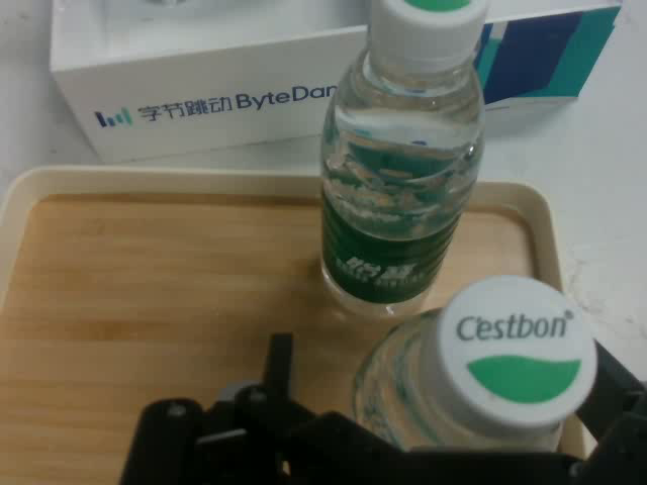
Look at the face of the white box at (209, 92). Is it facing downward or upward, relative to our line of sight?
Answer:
downward
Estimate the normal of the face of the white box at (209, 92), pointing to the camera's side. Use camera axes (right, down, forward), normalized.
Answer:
[0.18, 0.87, -0.46]
